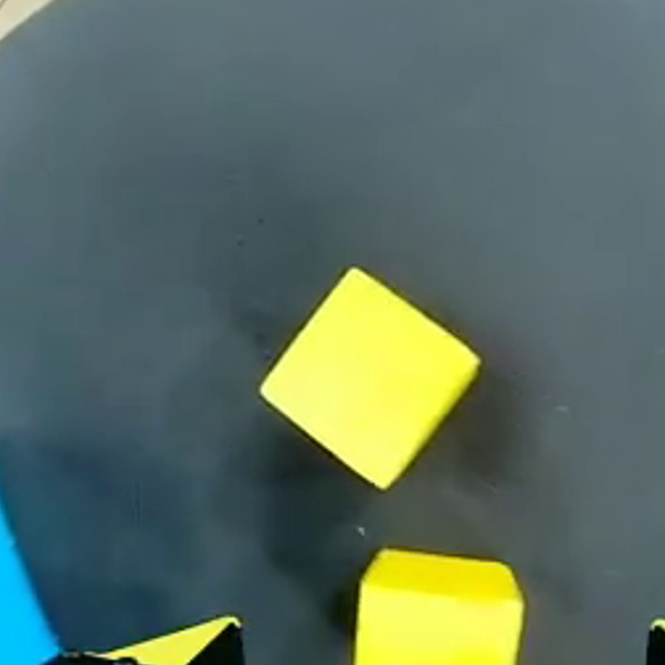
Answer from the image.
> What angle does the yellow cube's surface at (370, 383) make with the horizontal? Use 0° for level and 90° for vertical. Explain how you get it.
Normal (right, down, forward): x=-0.18, y=-0.15, z=-0.97
Up: x=-0.22, y=-0.18, z=-0.96
Result: 3°
